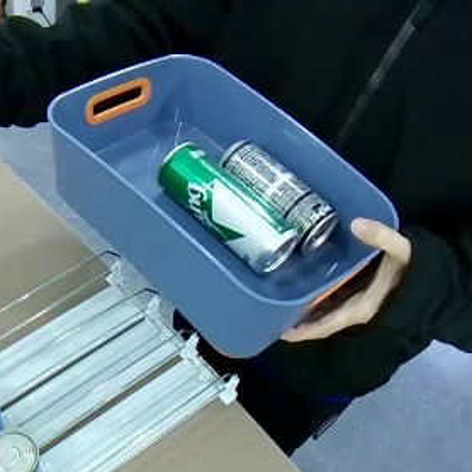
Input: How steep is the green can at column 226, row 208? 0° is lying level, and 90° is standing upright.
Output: 4°
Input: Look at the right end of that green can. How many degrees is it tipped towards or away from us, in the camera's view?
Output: towards by 19°
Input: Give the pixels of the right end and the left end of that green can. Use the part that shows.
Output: column 284, row 260 and column 165, row 158
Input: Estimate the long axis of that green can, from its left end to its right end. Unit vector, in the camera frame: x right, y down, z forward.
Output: [0.72, 0.64, -0.28]
